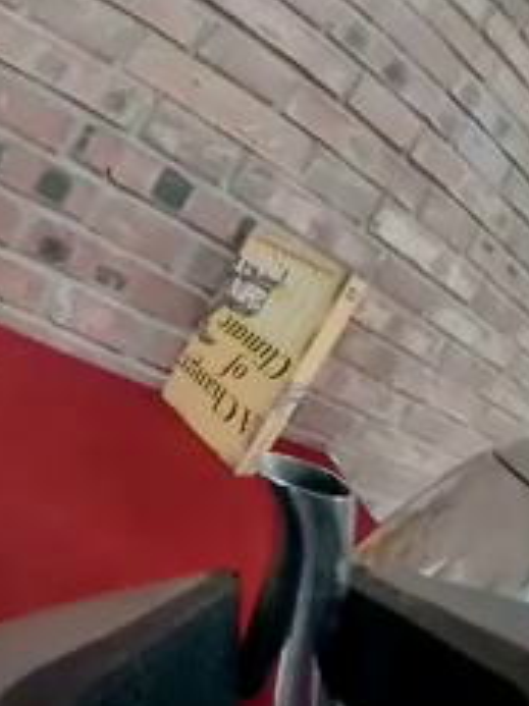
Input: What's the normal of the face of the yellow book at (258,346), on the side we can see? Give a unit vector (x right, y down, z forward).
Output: x=-0.58, y=-0.21, z=-0.79
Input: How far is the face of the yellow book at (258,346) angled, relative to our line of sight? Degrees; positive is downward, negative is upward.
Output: -16
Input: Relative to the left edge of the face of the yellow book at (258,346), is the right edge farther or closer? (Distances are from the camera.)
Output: closer
